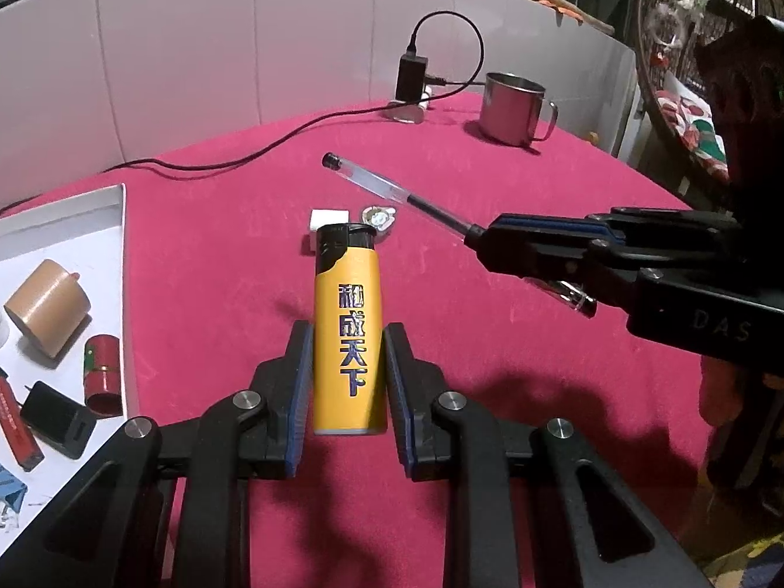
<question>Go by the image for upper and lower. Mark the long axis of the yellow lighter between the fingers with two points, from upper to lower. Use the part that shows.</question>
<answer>x=345, y=223 and x=351, y=434</answer>
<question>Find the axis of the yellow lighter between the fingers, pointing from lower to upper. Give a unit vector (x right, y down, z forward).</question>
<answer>(-0.08, -0.91, 0.40)</answer>
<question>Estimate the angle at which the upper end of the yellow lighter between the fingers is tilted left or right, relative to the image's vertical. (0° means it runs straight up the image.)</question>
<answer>left by 2 degrees</answer>
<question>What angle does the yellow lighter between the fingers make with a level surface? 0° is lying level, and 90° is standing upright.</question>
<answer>18 degrees</answer>
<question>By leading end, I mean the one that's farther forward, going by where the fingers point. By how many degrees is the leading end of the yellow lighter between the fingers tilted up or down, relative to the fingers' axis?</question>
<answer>up by 43 degrees</answer>
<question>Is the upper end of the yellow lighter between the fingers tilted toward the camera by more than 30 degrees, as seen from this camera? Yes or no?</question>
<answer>no</answer>
